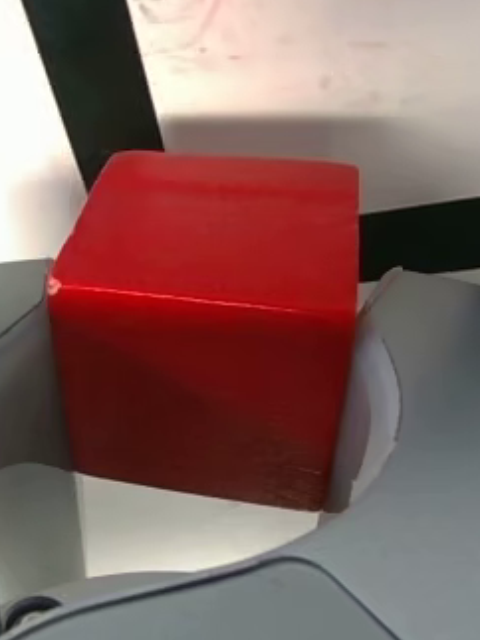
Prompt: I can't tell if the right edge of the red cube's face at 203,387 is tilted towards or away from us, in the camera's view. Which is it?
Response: towards

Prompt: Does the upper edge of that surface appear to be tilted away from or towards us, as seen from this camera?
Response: towards

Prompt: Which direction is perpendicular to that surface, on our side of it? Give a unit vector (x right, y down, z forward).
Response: [-0.08, 0.56, -0.82]

